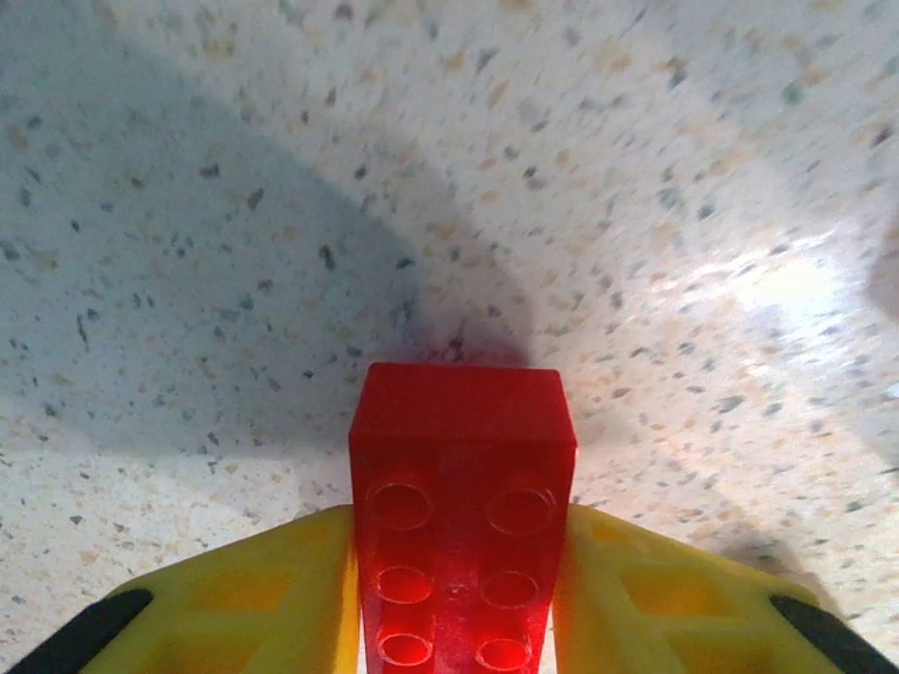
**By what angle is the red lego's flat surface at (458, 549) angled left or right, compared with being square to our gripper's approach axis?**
1 degree left

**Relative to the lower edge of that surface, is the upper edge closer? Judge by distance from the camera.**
yep

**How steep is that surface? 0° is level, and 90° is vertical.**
5 degrees

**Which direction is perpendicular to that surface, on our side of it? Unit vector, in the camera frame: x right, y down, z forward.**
[-0.03, 0.37, -0.93]

